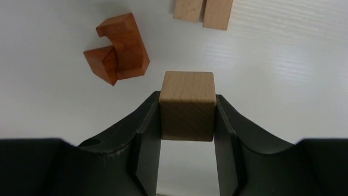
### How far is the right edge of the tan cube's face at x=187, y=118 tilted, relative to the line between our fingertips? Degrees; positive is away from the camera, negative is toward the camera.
-3

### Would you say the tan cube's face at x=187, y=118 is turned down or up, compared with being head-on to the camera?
Down.

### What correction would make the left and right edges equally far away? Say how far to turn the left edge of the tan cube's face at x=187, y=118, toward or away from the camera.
Turn it toward the camera by 4°.

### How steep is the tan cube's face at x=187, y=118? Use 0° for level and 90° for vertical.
0°.

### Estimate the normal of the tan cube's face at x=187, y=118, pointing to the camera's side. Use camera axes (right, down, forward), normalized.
x=-0.11, y=0.58, z=-0.80

